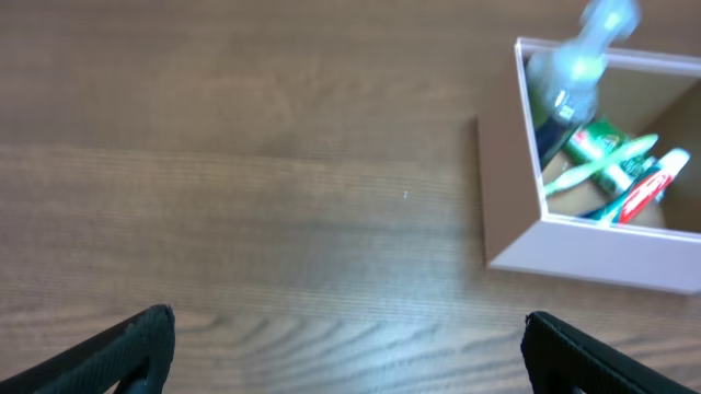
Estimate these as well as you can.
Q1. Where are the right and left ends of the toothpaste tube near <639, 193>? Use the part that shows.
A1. <687, 152> and <598, 229>

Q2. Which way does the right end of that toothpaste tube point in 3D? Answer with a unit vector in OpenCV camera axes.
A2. x=0.75, y=-0.67, z=-0.04

